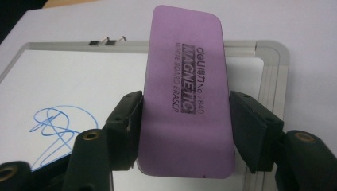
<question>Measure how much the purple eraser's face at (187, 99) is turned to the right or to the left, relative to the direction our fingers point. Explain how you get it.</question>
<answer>Normal (right, down, forward): (0.09, -0.34, -0.94)
Fingers: (-0.01, -0.31, 0.95)
Result: To the right by 6°</answer>
